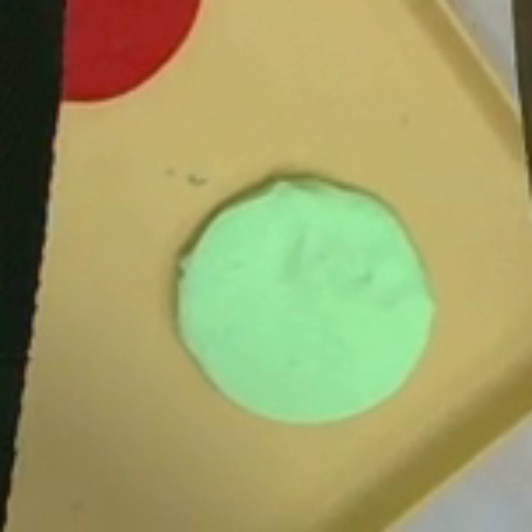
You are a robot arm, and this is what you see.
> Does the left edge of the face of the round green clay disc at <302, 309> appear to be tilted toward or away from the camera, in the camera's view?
Toward.
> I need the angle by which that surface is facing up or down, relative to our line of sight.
Down by 28 deg.
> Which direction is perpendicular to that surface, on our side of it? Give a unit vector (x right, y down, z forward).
(0.19, 0.44, -0.88)
